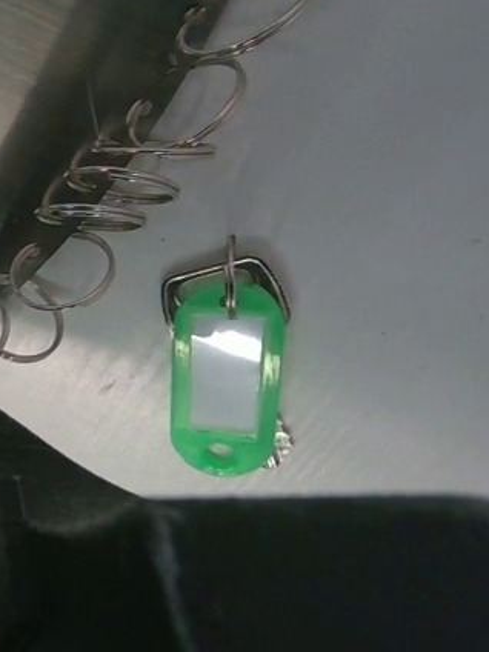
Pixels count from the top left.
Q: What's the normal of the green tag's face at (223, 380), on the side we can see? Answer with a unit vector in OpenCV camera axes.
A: (0.03, 0.44, -0.90)
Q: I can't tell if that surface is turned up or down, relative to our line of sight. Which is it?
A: Down.
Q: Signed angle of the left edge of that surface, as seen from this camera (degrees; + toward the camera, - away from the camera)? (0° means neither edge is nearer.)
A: 0
